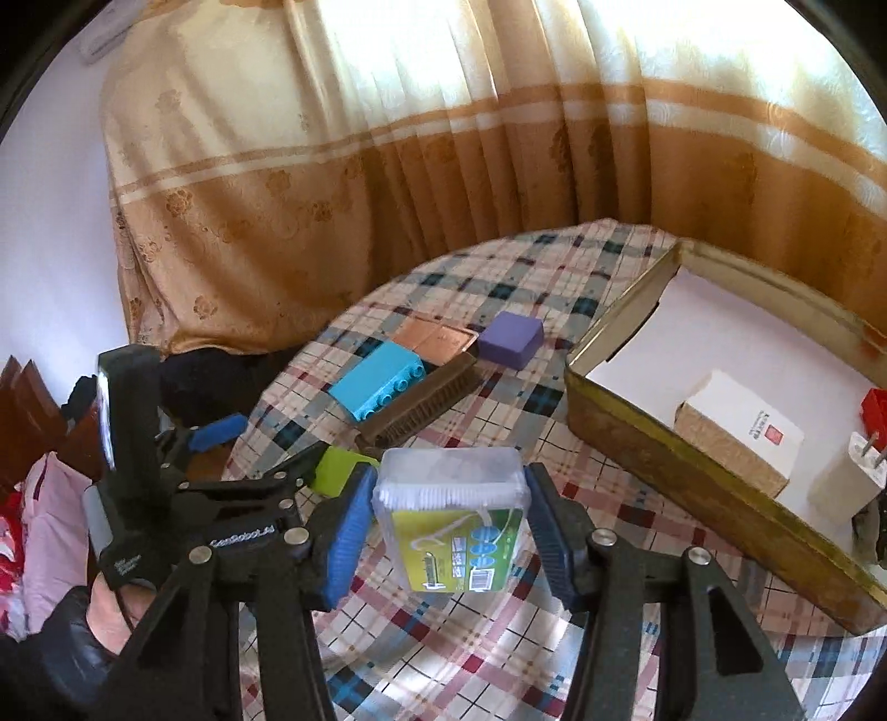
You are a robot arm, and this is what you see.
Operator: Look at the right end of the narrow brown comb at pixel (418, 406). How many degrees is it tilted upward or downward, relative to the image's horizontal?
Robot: up by 36 deg
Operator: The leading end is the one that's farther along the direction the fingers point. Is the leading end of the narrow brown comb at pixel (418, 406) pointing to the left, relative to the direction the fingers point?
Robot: nope
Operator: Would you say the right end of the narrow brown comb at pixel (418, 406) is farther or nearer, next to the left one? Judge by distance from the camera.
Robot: farther
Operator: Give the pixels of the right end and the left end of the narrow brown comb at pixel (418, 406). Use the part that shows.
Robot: (478, 362) and (358, 449)
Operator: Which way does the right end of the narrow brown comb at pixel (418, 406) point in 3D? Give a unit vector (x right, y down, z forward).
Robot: x=0.79, y=-0.55, z=0.28
